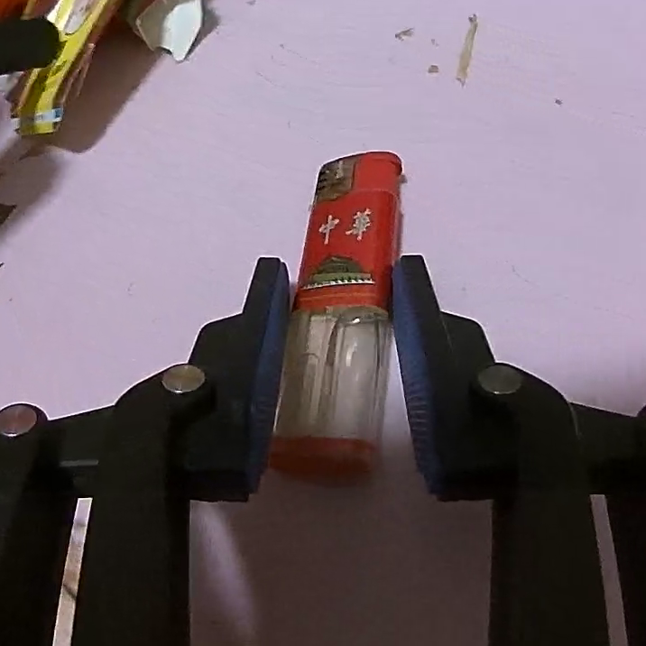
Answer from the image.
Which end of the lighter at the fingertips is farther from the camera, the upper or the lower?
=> Upper
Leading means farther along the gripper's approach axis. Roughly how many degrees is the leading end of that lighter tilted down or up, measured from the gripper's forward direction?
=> Up by 29°
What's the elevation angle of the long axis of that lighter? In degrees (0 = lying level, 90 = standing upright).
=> 3°
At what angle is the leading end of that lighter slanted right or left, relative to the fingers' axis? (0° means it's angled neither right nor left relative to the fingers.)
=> Right by 8°
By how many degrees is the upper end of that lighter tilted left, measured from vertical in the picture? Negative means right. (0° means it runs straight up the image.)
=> -7
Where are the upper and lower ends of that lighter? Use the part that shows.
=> (363, 148) and (321, 481)
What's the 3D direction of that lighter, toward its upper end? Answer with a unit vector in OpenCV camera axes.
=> x=0.13, y=-0.89, z=0.44
